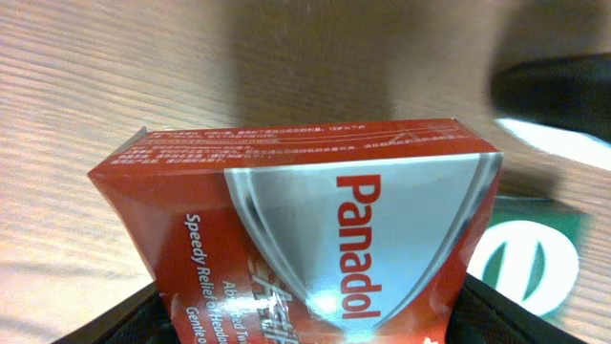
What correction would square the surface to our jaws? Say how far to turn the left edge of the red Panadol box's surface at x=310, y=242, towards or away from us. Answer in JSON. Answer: {"turn": "away", "degrees": 1}
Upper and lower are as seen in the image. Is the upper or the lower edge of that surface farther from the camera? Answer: Lower.
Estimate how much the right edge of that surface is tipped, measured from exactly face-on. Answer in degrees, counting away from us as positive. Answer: 2
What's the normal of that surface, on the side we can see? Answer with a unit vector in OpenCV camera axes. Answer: x=0.01, y=0.42, z=-0.91
